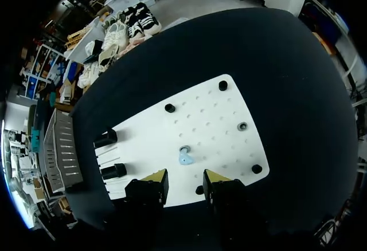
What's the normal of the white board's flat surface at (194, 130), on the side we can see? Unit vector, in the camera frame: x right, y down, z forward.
(-0.26, -0.11, -0.96)
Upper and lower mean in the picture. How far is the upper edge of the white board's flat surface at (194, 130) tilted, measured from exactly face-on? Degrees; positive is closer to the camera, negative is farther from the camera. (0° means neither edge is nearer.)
-4
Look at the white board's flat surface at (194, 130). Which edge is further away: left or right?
Left.
